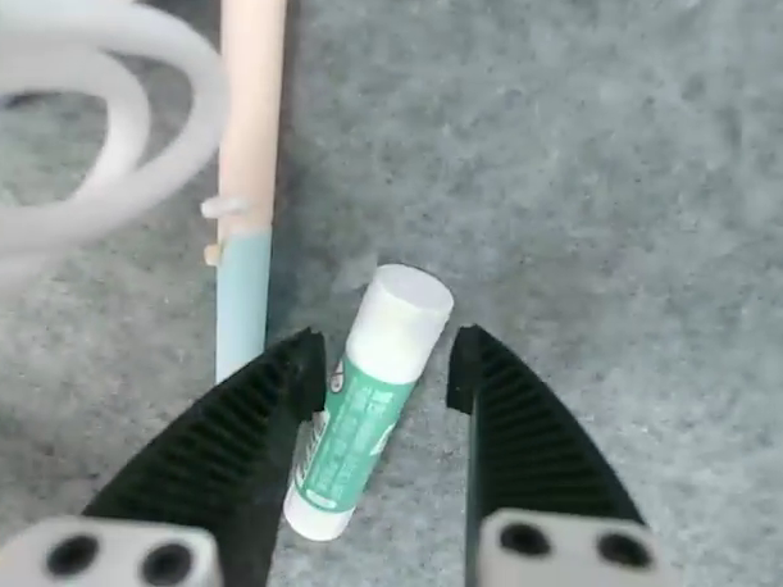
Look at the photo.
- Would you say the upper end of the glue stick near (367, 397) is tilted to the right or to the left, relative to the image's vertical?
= To the right
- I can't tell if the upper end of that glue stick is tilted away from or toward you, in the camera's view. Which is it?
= Toward me
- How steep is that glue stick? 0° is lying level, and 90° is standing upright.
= 2 degrees
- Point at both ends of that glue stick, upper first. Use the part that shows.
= (422, 270) and (306, 538)
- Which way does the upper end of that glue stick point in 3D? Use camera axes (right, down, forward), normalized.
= [0.35, -0.84, -0.42]
